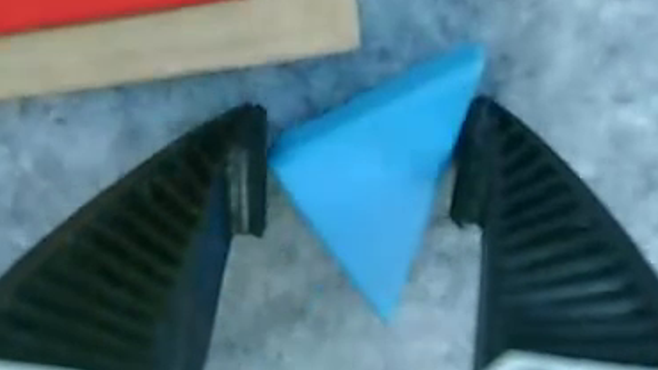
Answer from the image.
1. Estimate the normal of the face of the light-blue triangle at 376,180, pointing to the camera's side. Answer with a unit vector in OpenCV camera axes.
x=0.10, y=0.53, z=-0.84
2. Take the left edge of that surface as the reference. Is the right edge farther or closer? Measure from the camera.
Farther
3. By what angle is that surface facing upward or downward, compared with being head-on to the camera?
Downward by 32 degrees
